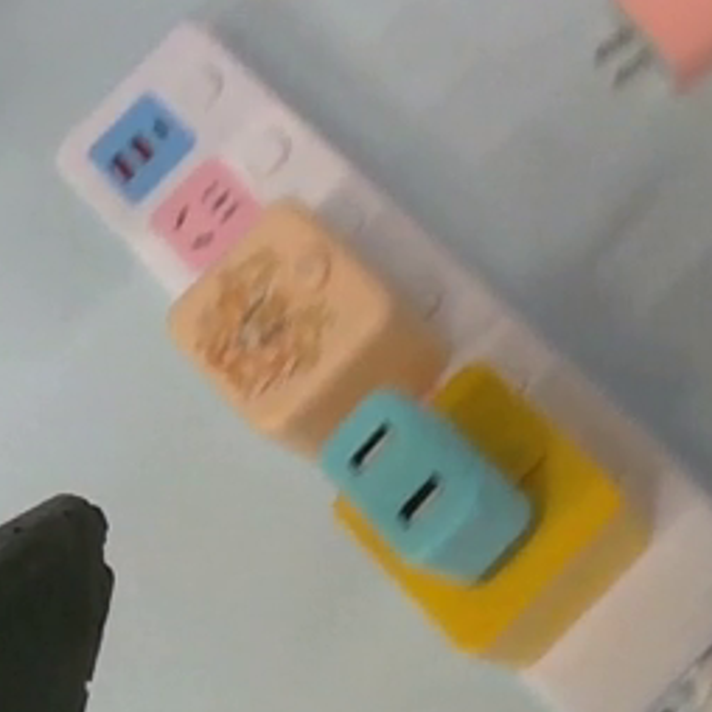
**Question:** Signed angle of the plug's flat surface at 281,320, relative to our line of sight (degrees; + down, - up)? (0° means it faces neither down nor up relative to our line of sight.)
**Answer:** -21

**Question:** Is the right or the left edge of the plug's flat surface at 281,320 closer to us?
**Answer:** right

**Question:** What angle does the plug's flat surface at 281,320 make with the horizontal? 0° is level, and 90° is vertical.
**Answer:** 1 degree

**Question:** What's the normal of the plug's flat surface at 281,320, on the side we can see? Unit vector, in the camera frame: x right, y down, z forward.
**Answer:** [-0.37, -0.29, -0.88]

